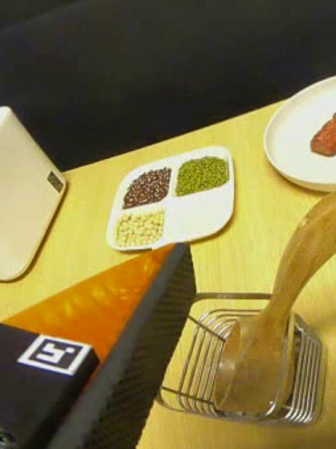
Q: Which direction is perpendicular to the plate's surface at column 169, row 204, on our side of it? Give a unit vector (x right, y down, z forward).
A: (-0.48, -0.61, -0.64)
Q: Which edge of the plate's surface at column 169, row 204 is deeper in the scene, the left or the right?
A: left
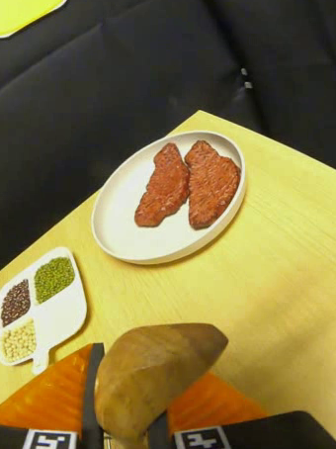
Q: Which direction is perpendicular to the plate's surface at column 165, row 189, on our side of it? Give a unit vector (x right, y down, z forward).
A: (-0.55, -0.48, -0.68)
